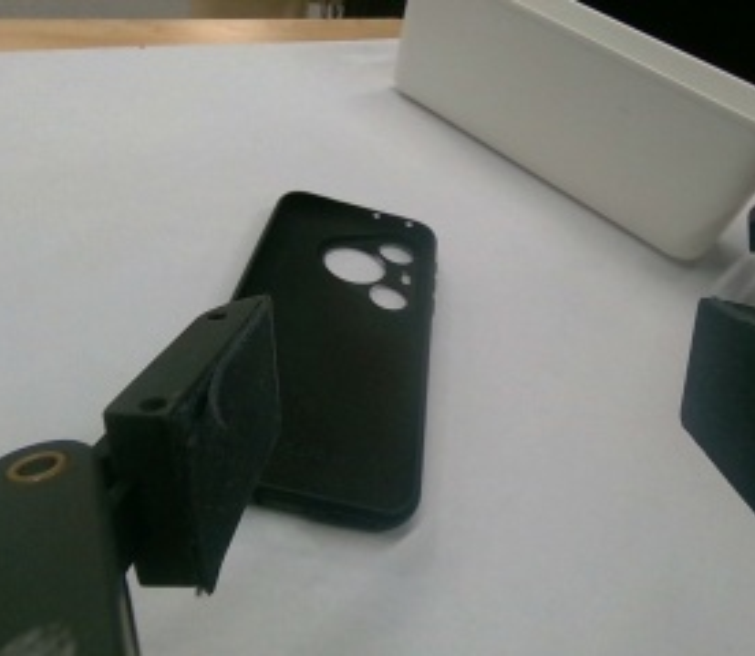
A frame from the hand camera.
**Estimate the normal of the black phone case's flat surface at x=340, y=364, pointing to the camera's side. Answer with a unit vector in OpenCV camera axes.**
x=0.23, y=-0.72, z=-0.65

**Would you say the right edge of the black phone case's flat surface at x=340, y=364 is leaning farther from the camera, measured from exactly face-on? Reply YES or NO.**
YES

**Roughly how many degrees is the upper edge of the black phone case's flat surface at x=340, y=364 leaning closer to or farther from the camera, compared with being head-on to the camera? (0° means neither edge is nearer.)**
farther by 44 degrees

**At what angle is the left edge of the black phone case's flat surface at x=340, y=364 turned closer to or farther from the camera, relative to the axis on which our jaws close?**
closer by 16 degrees

